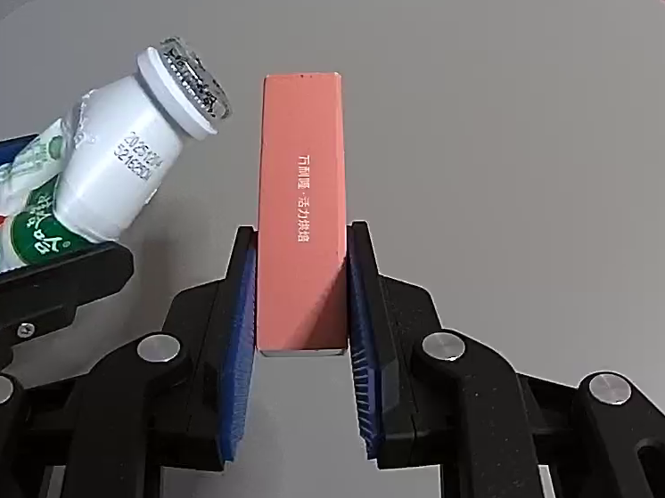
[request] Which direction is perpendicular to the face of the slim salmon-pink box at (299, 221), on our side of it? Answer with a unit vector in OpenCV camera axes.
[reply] (0.01, -0.26, -0.97)
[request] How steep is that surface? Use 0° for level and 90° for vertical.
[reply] 13 degrees
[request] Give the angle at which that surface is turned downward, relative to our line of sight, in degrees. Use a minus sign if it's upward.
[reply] -18
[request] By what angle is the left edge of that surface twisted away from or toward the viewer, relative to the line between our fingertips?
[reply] 3 degrees away
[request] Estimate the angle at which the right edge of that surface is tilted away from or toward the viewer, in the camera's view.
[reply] 3 degrees toward
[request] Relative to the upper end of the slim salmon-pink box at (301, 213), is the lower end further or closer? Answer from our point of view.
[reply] closer
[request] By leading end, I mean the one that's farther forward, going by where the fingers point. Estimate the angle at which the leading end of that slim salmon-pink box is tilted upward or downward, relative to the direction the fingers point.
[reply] 45 degrees up
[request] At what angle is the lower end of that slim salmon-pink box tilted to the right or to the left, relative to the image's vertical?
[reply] 0 degrees
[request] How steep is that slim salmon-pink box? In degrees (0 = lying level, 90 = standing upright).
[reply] 7 degrees
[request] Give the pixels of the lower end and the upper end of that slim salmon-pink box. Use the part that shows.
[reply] (300, 352) and (301, 73)
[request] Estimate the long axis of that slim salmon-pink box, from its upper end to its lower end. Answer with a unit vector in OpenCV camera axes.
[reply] (0.02, 0.97, -0.26)
